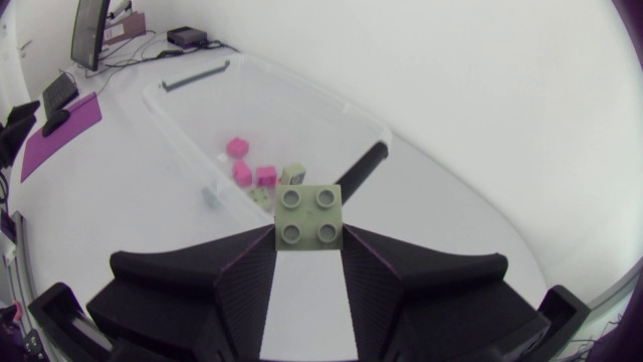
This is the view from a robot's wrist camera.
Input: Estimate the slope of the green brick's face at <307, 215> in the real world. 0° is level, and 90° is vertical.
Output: 30°.
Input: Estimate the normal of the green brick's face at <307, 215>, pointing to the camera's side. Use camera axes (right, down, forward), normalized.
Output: x=0.05, y=-0.20, z=-0.98
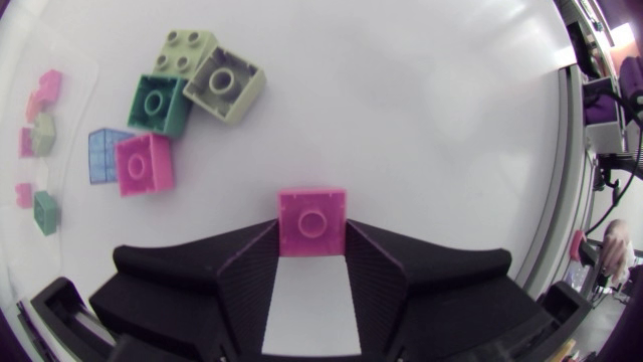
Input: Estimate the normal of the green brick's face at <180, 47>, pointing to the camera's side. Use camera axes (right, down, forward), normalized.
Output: x=0.12, y=0.09, z=-0.99
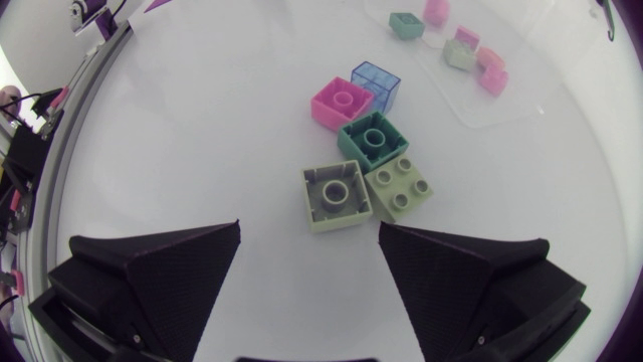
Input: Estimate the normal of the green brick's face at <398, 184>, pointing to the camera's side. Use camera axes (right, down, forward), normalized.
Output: x=-0.01, y=-0.43, z=-0.90
